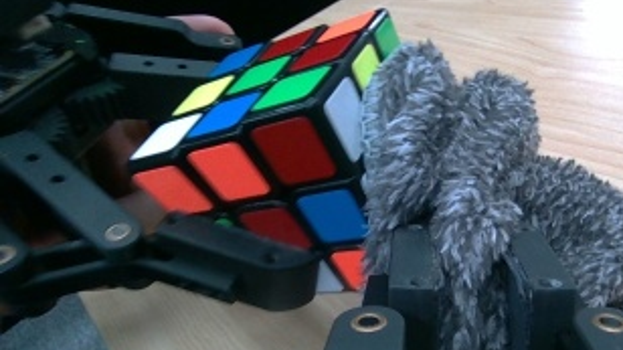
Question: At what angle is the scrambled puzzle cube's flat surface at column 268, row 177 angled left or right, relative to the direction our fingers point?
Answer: 9 deg left

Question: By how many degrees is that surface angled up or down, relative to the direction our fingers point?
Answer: 26 deg down

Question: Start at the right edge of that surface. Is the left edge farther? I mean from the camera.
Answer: yep

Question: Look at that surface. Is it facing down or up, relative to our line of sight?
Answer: down

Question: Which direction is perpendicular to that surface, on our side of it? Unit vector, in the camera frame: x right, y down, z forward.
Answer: x=-0.32, y=0.61, z=-0.73

